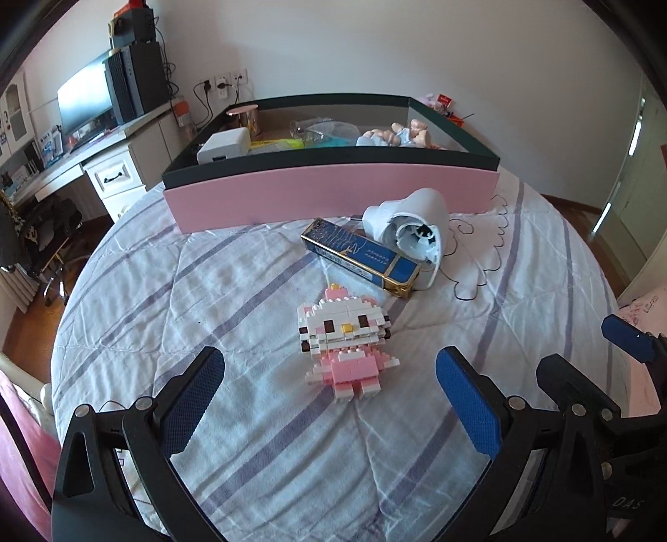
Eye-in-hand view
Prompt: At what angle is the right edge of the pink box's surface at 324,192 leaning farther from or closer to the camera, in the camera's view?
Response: 5 degrees farther.

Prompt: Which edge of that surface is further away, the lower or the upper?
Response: Lower.

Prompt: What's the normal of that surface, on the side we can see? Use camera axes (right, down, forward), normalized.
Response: (0.10, 0.74, -0.66)

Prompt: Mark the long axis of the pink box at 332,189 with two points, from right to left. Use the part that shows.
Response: 499,185 and 166,218

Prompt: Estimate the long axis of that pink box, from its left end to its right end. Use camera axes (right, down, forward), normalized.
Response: (0.99, -0.11, 0.02)

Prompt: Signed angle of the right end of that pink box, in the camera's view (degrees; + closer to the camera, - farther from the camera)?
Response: -5

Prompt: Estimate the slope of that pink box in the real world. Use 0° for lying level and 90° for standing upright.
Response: 3 degrees.

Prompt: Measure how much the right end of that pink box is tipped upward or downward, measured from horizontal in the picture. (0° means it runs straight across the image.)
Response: 6 degrees up.

